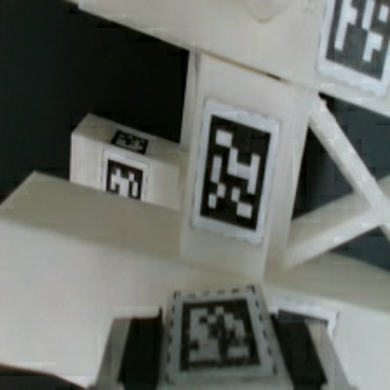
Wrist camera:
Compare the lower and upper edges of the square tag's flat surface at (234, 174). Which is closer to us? Upper
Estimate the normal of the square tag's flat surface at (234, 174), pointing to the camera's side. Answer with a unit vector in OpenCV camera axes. x=0.05, y=0.30, z=-0.95
